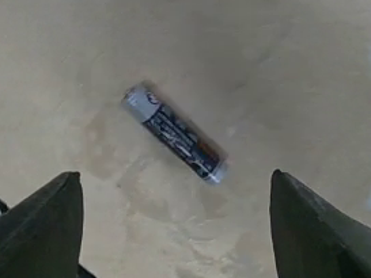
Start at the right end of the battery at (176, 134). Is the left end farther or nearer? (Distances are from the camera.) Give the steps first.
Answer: Ends: left (128, 91); right (223, 177)
Axis, right to left (right, down, forward): x=-0.72, y=-0.64, z=-0.27
Result: Nearer.
